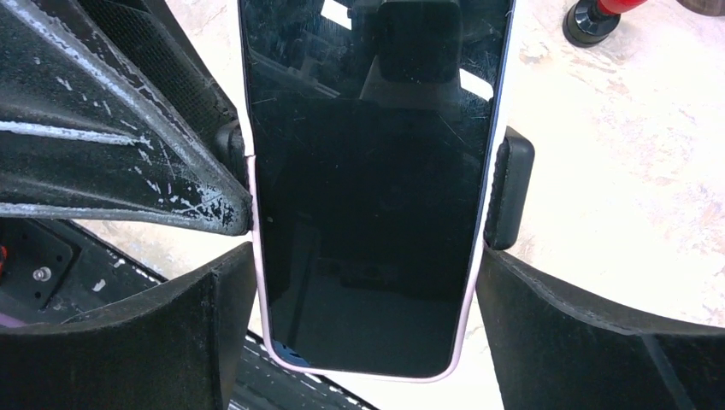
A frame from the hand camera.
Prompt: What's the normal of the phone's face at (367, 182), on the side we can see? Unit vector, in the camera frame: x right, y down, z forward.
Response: x=-0.04, y=0.33, z=-0.94

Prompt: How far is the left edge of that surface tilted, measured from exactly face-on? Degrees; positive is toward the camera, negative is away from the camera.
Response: -2

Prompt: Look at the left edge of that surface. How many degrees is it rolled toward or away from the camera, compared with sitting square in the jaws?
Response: Away from the camera by 1°.

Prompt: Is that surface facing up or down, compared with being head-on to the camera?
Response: Down.

